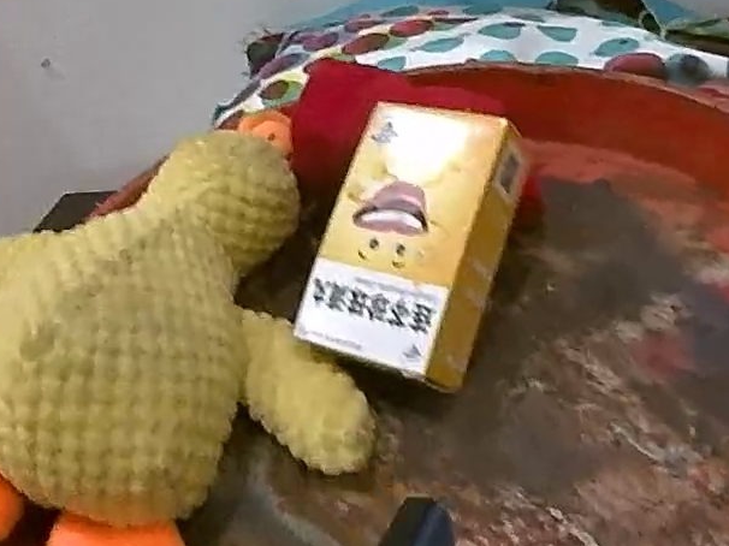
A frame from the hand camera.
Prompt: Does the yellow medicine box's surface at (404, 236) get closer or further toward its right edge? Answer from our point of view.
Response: Closer.

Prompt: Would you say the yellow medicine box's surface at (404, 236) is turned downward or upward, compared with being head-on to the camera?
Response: Up.

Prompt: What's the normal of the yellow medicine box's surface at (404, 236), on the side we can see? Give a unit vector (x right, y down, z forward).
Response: (-0.45, -0.33, -0.83)

